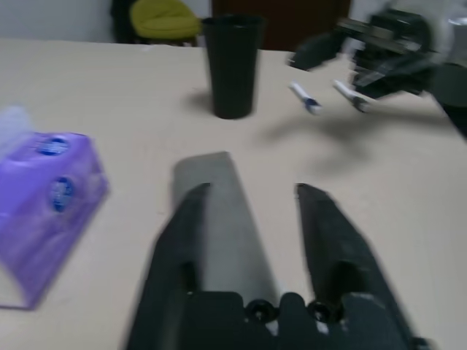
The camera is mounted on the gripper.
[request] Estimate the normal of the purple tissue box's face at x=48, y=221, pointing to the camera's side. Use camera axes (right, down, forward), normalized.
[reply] (1.00, -0.01, -0.08)
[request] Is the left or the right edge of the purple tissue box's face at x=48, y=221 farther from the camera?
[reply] the right edge
